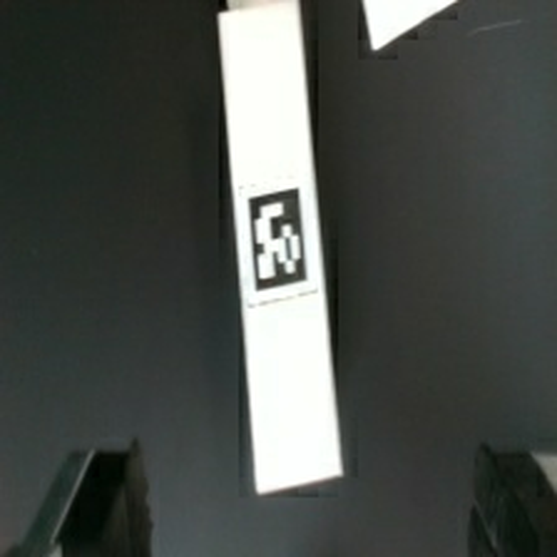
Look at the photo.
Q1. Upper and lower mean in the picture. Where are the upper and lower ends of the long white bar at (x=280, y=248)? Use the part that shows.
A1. (x=263, y=3) and (x=296, y=485)

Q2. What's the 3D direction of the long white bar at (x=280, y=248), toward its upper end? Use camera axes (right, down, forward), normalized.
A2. [-0.12, -0.99, 0.08]

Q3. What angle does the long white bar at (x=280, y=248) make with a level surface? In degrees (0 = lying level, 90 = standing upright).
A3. 1°

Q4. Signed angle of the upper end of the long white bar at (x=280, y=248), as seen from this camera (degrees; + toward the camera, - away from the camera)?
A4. -8

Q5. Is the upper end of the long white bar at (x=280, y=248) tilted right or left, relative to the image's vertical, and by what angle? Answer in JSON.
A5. {"direction": "left", "degrees": 4}

